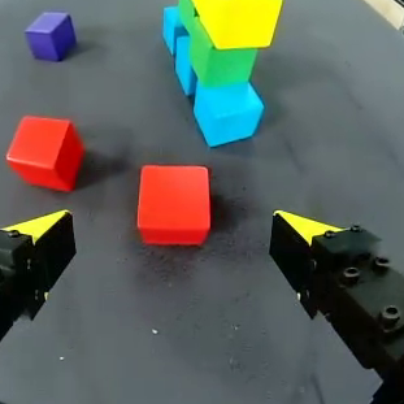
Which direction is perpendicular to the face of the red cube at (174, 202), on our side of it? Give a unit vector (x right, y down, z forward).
x=0.10, y=-0.36, z=-0.93
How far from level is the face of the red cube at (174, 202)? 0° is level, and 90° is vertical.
0°
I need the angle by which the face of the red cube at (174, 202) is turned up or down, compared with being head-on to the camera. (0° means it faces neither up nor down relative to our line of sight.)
21° up
